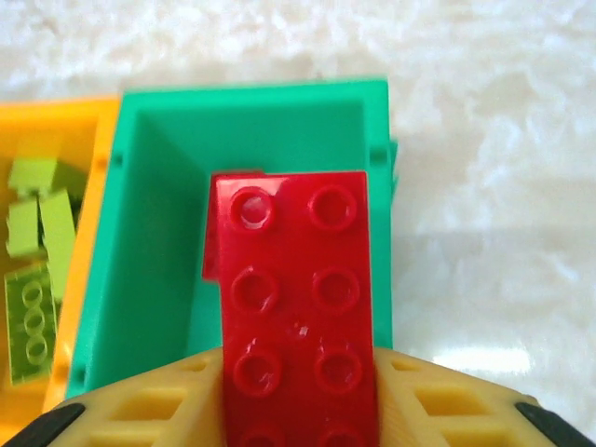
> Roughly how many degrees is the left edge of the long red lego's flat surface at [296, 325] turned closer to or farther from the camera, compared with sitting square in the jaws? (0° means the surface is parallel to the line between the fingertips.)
2 degrees farther
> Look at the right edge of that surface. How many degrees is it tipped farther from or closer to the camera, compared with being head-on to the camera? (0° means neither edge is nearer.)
2 degrees closer
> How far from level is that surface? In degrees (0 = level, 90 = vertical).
17 degrees
